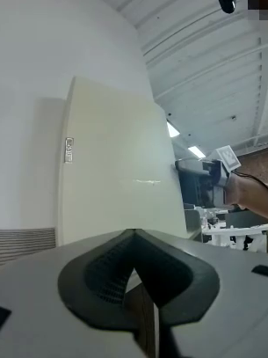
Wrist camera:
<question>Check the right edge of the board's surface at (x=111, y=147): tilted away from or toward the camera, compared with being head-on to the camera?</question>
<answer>away from the camera</answer>
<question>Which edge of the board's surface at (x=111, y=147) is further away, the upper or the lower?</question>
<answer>the upper edge</answer>
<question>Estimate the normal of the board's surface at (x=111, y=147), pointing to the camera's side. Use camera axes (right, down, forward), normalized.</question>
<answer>(0.40, -0.22, -0.89)</answer>
